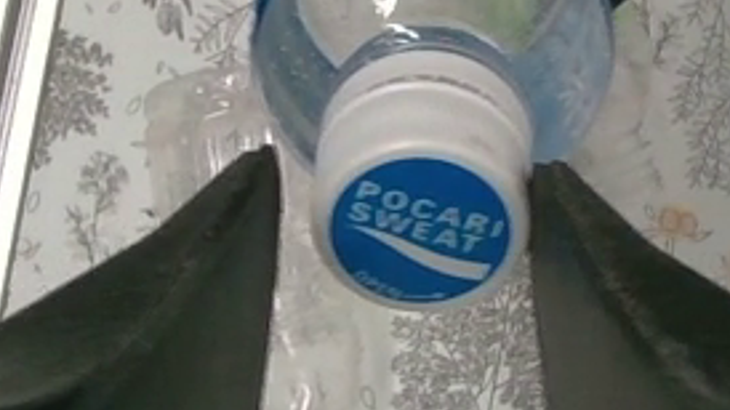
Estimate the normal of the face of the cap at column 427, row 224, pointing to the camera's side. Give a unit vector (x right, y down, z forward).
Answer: x=-0.07, y=0.52, z=-0.85
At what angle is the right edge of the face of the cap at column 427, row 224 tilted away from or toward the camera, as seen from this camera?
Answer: Toward the camera by 1°
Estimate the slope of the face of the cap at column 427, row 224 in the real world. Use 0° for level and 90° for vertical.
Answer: 39°
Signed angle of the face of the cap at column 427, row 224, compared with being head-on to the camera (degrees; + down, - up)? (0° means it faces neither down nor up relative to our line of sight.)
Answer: 32
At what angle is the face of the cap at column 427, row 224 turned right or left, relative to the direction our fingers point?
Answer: Left by 2°
